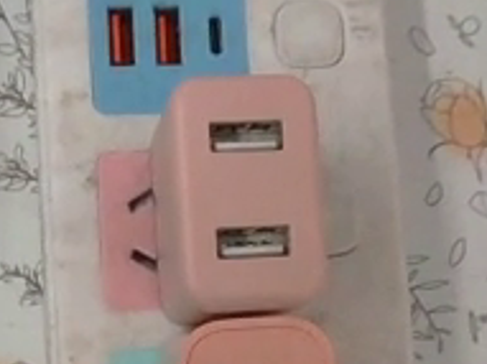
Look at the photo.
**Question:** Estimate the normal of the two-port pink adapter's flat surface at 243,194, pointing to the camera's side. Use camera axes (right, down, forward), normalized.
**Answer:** x=0.14, y=-0.18, z=-0.97

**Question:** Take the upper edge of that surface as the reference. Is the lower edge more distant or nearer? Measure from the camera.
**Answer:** Nearer

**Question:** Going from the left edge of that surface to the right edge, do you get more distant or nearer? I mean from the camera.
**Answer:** More distant

